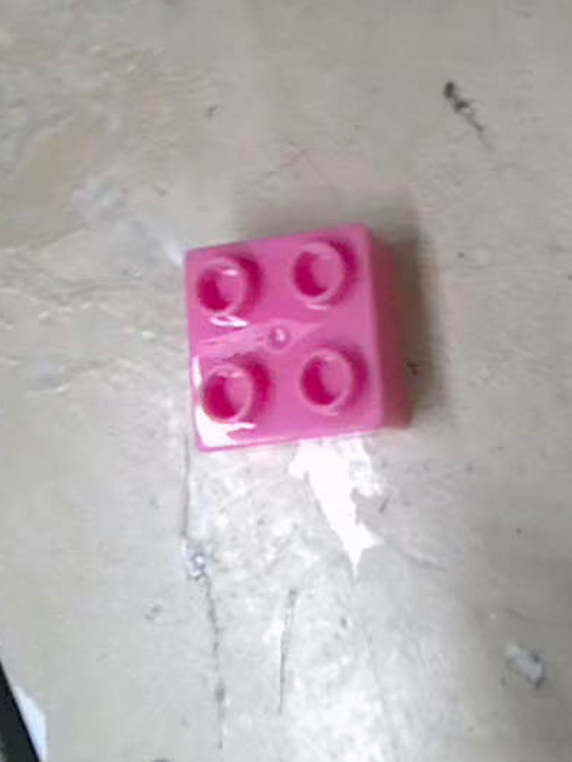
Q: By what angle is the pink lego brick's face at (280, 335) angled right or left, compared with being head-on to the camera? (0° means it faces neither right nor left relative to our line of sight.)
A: left by 16°
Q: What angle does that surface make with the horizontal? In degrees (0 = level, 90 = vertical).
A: 3°
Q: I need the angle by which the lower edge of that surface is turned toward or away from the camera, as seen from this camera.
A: toward the camera by 6°
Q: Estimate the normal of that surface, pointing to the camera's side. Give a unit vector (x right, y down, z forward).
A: x=-0.26, y=-0.06, z=-0.96
